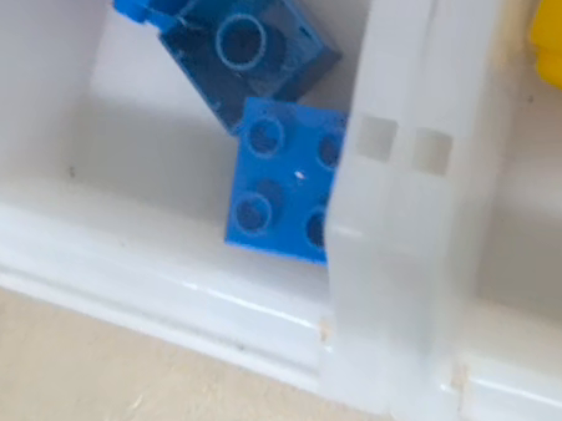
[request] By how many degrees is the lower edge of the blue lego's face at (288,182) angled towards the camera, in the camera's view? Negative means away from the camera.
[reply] 0
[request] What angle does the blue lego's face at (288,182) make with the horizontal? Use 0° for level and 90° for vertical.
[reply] 4 degrees
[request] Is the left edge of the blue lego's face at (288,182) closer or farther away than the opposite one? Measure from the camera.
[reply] farther away
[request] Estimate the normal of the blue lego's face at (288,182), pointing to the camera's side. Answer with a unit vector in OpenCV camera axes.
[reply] [-0.28, 0.03, -0.96]
